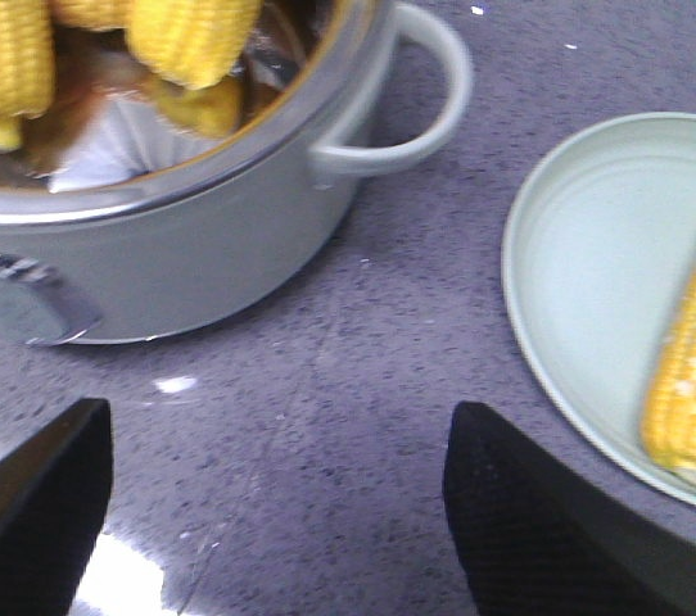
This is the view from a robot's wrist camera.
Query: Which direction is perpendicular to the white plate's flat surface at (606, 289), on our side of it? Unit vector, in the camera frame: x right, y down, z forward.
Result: [0.13, -0.31, -0.94]
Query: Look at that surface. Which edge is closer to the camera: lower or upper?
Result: Lower
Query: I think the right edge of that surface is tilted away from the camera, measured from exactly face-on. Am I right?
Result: Yes
